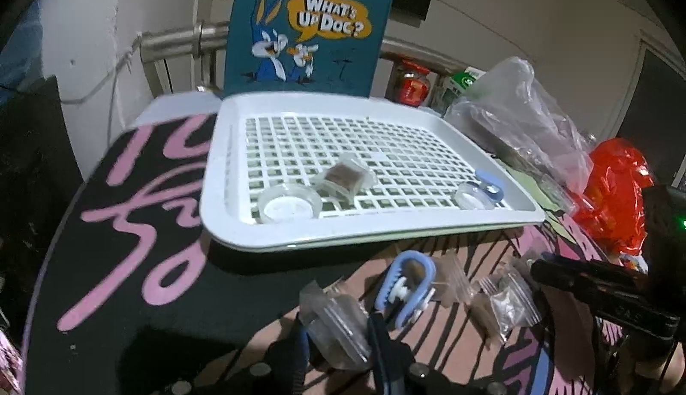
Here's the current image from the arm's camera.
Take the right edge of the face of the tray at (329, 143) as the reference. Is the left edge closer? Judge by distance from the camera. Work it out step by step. Normal (right, down, forward): x=0.20, y=-0.79, z=-0.58
Result: yes
